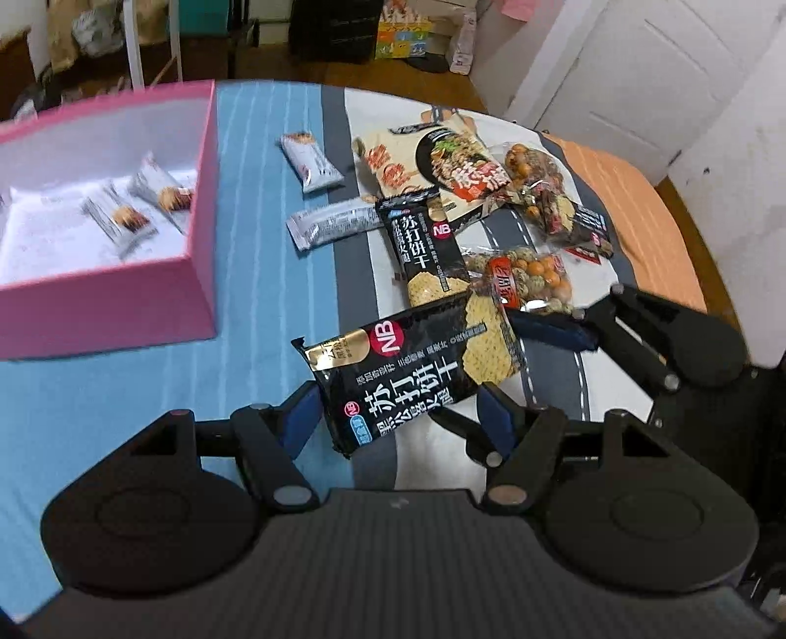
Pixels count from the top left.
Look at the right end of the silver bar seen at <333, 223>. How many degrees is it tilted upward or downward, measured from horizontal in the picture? 17° up.
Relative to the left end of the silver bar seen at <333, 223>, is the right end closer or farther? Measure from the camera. Farther.
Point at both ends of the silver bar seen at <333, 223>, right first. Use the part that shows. <378, 210> and <289, 237>
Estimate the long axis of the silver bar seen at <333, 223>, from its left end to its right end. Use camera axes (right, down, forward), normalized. (0.85, -0.37, 0.37)
